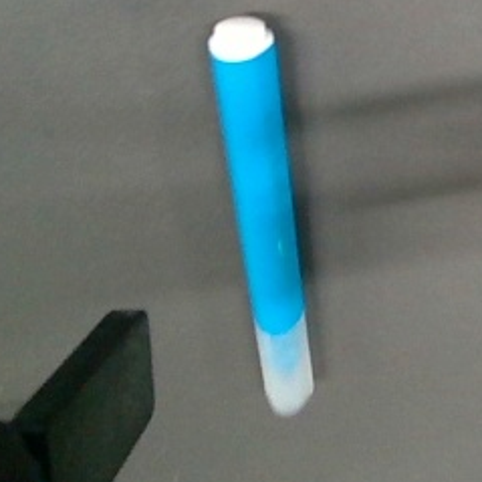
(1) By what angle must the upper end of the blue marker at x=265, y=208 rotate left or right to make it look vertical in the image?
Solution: turn it right by 8°
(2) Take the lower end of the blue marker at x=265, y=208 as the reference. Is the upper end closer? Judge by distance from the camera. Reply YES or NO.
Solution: YES
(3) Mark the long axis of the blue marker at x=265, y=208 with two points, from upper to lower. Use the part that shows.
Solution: x=240, y=16 and x=293, y=413
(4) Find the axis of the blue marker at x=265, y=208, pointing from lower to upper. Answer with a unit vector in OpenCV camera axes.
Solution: [-0.13, -0.74, -0.66]
